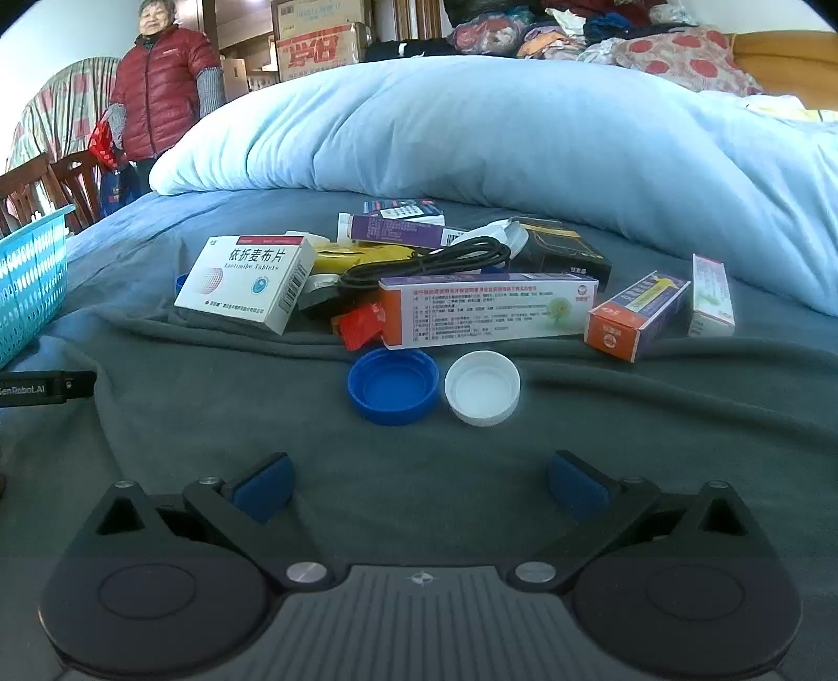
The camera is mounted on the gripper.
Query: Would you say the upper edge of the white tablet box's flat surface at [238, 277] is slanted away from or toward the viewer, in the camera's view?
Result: away
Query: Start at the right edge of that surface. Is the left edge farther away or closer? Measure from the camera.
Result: farther away
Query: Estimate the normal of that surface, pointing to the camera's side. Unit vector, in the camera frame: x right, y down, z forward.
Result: [-0.25, -0.41, -0.88]
